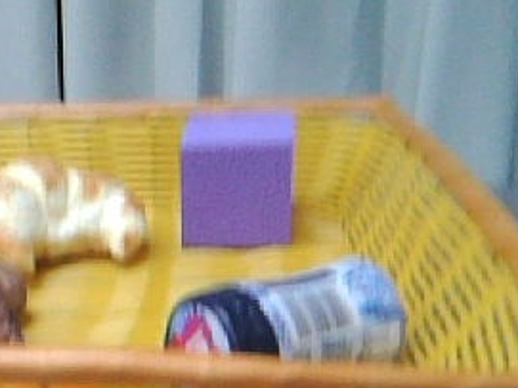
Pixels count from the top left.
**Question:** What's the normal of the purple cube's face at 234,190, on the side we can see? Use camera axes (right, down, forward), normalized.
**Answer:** x=0.02, y=0.36, z=-0.93

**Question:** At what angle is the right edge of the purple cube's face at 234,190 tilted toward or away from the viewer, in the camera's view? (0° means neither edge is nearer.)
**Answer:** 0°

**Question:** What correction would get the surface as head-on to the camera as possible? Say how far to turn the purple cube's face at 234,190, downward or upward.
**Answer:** turn it upward by 21°

